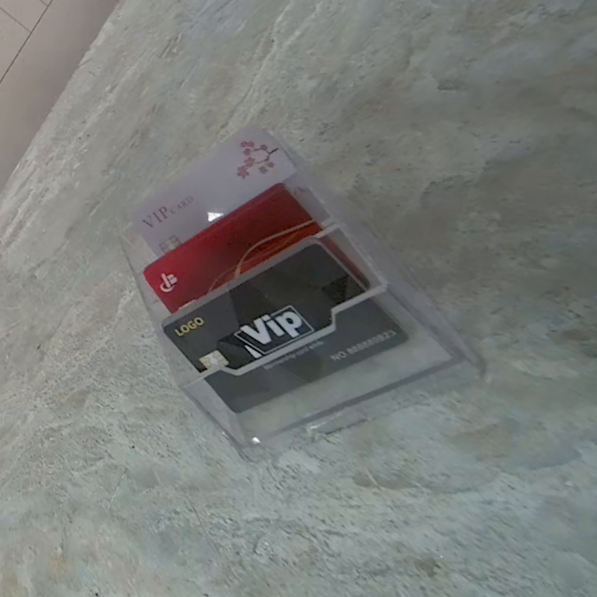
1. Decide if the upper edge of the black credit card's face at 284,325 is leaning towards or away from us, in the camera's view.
Towards us
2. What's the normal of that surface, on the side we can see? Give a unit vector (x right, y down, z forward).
x=0.04, y=0.43, z=-0.90
